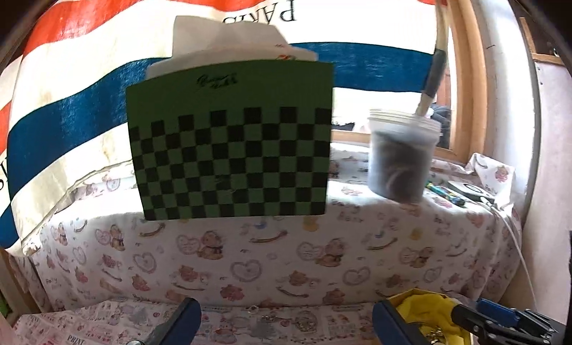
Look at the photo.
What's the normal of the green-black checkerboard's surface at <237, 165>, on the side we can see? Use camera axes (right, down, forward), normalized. [0.06, 0.28, -0.96]
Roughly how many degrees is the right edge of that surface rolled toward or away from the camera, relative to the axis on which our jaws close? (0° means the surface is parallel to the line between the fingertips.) away by 3 deg
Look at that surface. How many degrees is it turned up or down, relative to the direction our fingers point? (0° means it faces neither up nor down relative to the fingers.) down by 18 deg
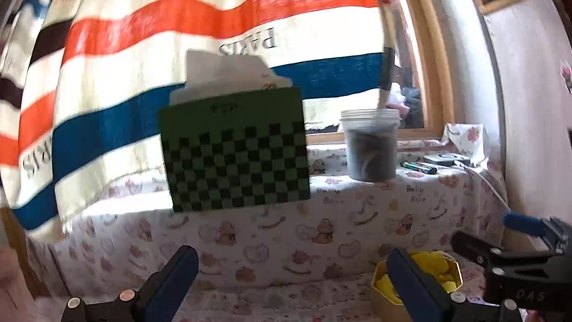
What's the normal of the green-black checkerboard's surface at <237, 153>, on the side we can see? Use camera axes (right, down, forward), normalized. [0.07, 0.18, -0.98]
